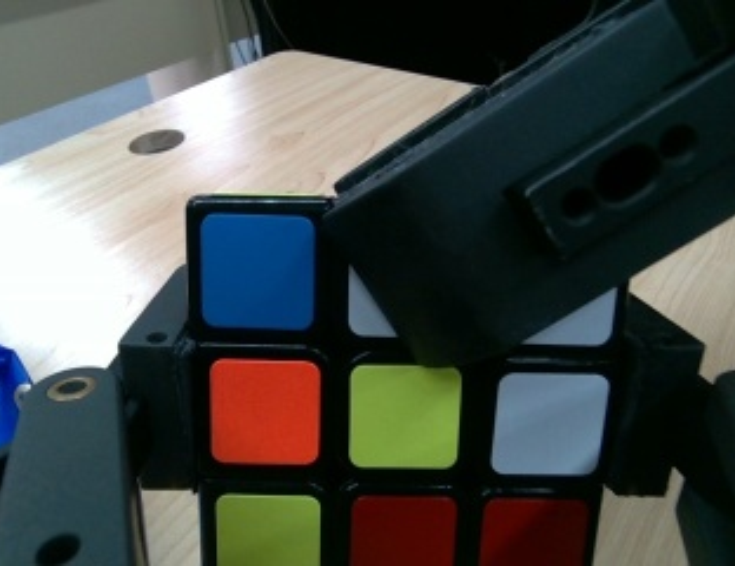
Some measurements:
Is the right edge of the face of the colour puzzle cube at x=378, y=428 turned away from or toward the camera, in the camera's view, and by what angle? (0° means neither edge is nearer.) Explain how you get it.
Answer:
Normal (right, down, forward): x=0.03, y=0.14, z=-0.99
Result: Away from the camera by 3 degrees.
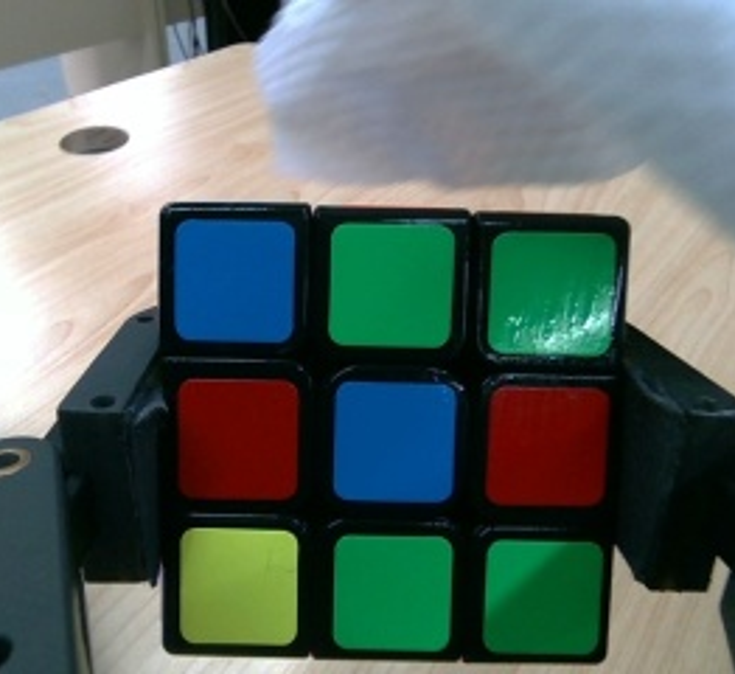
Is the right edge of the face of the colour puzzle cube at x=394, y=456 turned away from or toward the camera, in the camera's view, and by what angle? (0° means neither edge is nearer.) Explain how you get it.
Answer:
Normal (right, down, forward): x=0.04, y=0.02, z=-1.00
Result: Away from the camera by 4 degrees.
